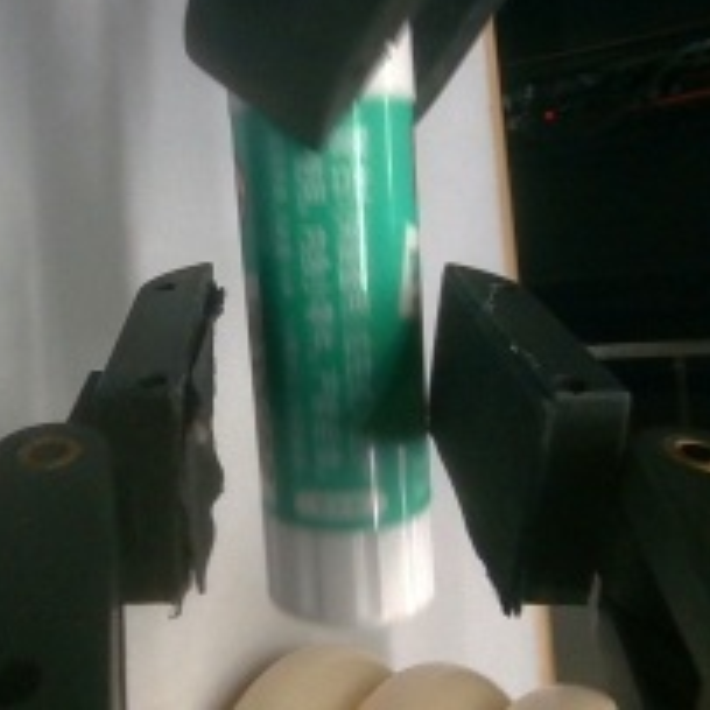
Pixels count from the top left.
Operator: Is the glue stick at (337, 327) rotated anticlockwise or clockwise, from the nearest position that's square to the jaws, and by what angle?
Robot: 3° anticlockwise
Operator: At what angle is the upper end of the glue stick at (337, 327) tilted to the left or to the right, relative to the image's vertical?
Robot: 1° left
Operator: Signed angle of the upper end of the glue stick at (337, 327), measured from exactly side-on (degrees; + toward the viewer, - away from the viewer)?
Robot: 19
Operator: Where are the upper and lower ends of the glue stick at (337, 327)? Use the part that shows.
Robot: (329, 40) and (343, 624)
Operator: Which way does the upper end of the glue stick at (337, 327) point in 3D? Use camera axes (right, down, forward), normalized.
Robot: [-0.01, -0.95, -0.32]
